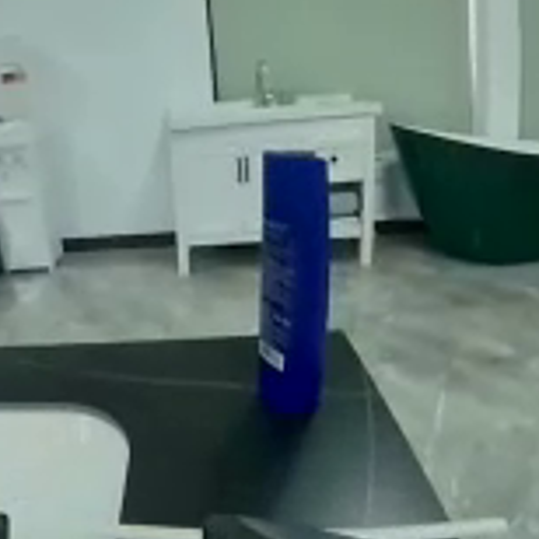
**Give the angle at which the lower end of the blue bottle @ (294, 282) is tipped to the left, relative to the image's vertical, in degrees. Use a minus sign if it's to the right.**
1

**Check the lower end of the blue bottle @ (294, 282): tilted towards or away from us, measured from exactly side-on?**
away from us

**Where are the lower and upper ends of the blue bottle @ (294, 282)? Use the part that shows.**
(289, 413) and (293, 151)

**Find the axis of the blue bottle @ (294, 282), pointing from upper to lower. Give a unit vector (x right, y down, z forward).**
[0.00, 0.94, 0.34]

